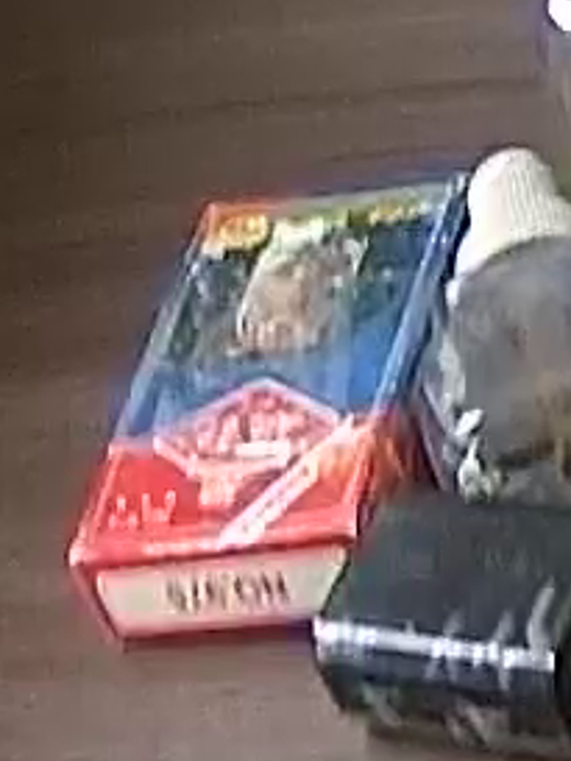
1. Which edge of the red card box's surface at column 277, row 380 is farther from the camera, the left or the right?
left
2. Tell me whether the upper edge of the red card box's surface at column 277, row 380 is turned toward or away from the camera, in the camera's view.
away
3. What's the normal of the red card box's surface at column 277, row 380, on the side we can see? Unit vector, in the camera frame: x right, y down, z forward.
x=-0.36, y=-0.73, z=-0.58
